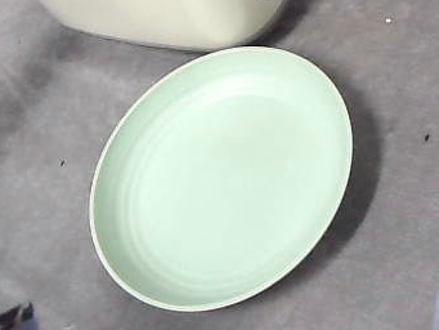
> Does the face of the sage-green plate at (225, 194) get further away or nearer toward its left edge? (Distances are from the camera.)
Further away
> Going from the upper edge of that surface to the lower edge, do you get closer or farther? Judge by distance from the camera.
Closer
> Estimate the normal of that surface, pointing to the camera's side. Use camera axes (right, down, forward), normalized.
x=-0.46, y=-0.43, z=-0.78
